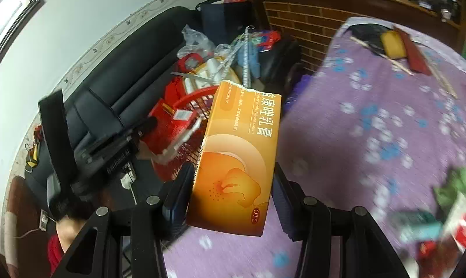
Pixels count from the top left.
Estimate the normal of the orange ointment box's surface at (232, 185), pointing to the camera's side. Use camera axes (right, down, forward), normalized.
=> (0.07, -0.24, -0.97)
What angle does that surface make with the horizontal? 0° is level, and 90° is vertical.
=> 30°.
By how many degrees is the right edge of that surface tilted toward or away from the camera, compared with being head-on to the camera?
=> 4° away from the camera.
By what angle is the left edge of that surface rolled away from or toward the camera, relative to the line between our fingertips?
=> 3° toward the camera.
